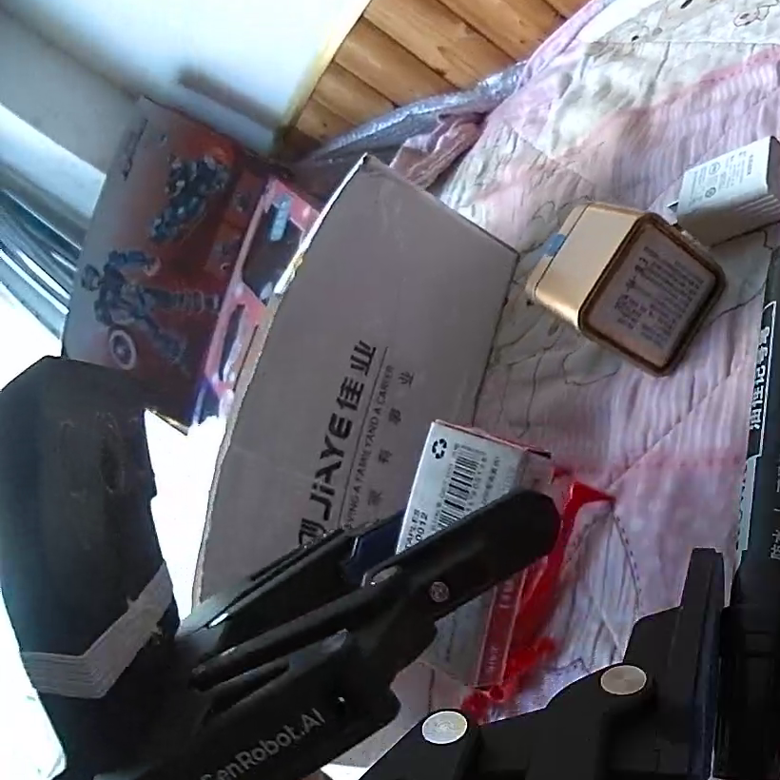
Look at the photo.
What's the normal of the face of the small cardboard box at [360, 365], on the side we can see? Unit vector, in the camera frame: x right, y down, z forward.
x=0.38, y=-0.20, z=-0.90

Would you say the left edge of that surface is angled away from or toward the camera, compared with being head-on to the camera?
Toward the camera.

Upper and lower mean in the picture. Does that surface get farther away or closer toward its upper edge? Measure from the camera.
Farther away.

